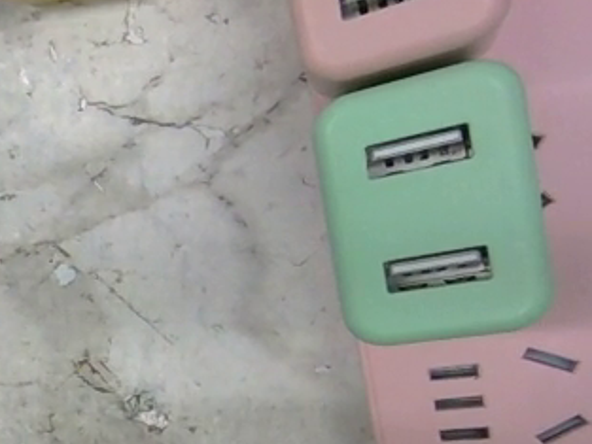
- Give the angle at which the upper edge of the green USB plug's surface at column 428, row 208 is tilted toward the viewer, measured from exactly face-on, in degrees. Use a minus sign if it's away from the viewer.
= 2
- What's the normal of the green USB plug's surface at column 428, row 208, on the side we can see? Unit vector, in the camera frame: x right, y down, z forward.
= (-0.07, 0.05, -1.00)
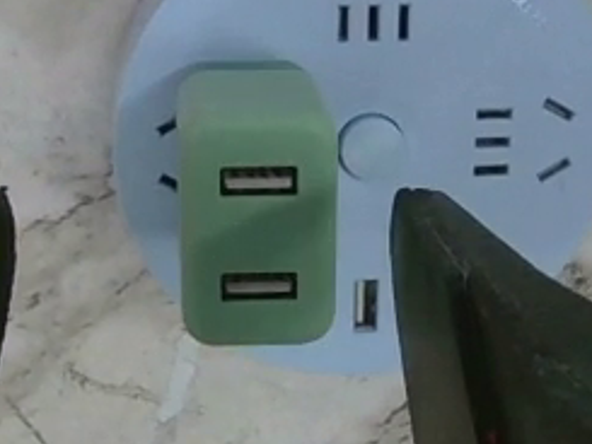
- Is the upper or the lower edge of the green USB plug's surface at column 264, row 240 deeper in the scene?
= lower
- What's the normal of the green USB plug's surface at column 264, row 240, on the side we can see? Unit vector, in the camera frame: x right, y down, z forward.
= (0.04, 0.32, -0.95)
